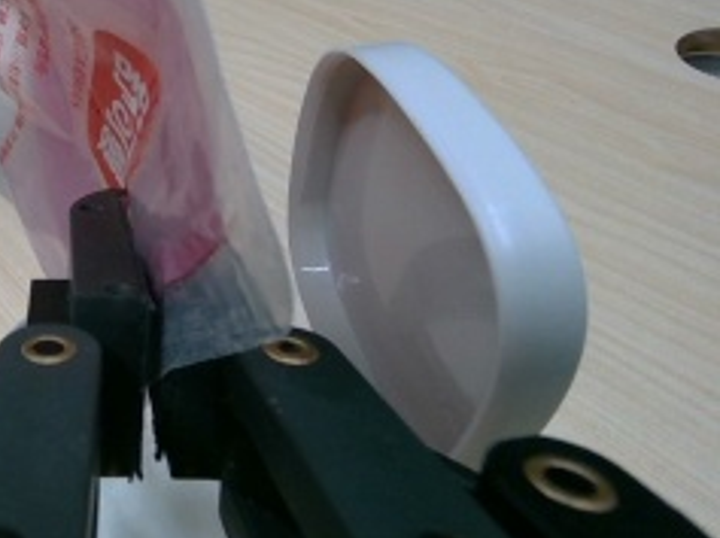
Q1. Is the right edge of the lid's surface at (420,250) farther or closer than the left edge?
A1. Closer.

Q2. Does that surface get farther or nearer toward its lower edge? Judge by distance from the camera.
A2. Farther.

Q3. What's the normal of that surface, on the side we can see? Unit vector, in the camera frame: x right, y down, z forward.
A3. x=-0.92, y=0.19, z=-0.35

